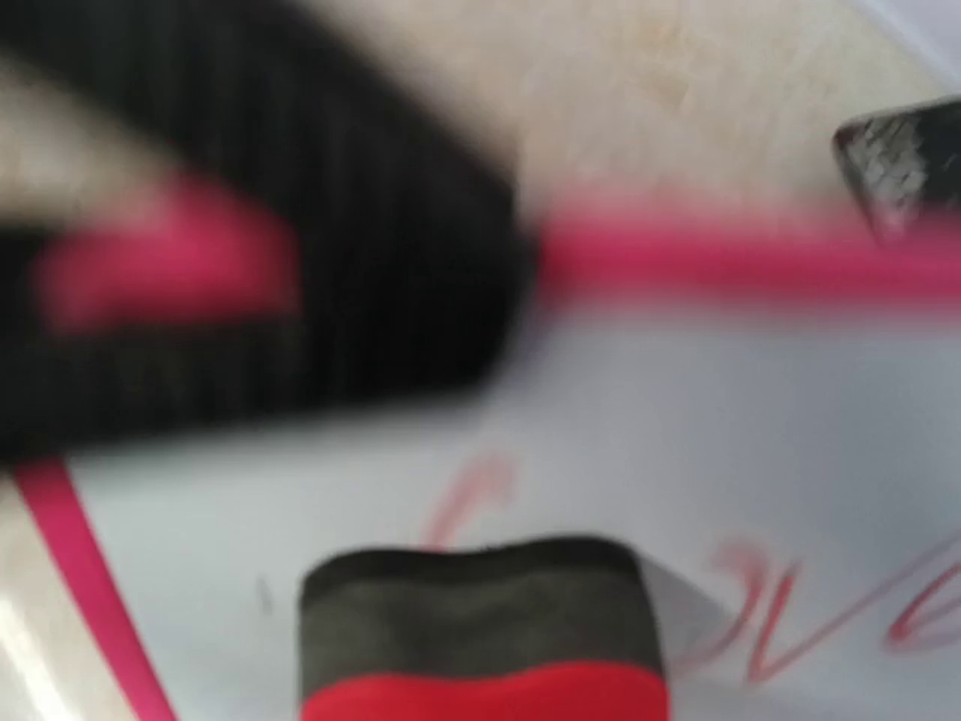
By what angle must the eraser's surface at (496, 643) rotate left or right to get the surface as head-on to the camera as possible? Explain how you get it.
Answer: Normal (right, down, forward): [0.01, -0.64, -0.77]
Result: Turn it 2° left.
